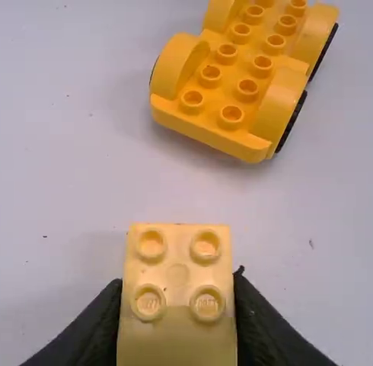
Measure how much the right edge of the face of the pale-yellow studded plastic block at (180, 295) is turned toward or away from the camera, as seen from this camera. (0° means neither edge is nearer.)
0°
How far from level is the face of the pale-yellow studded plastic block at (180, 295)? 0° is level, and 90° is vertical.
3°
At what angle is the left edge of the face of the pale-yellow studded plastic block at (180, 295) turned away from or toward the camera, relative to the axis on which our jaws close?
0°
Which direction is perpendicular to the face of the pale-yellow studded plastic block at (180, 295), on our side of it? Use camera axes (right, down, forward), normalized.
x=0.03, y=-0.43, z=-0.90
